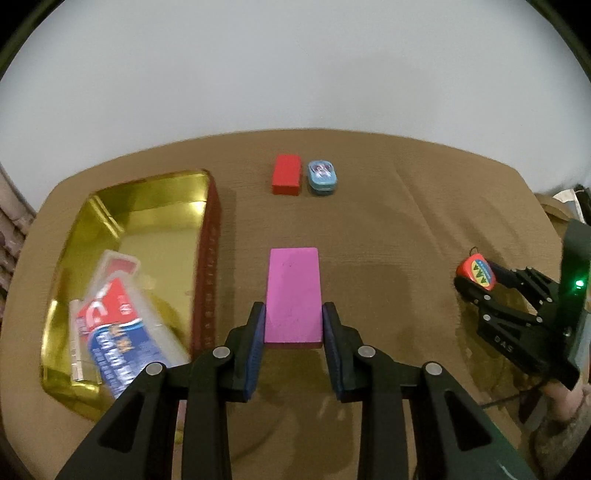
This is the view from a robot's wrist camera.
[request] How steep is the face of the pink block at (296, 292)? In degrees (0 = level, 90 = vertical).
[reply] 8°
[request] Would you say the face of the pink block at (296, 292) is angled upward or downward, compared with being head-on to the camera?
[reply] up
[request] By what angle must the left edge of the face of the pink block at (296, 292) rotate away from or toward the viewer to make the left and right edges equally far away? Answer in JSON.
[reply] {"turn": "toward", "degrees": 2}
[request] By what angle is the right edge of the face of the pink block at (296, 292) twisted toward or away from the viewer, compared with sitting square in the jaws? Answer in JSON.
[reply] {"direction": "toward", "degrees": 3}
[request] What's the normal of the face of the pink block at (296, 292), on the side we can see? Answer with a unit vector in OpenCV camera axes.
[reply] [-0.04, -0.66, -0.75]
